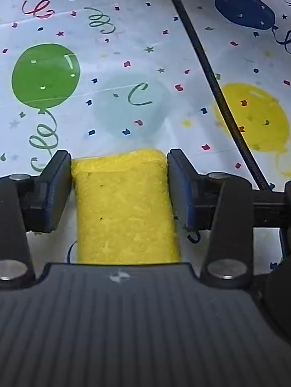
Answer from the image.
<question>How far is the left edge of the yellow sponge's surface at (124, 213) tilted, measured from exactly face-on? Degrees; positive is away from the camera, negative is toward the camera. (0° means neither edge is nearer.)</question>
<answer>5</answer>
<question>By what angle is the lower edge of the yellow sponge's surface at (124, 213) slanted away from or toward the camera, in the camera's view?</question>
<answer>Toward the camera by 17 deg</answer>
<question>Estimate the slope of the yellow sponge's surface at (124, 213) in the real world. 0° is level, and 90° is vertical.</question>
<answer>6 deg</answer>
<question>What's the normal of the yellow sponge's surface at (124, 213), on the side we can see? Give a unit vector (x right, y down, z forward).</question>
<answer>(-0.03, -0.34, -0.94)</answer>
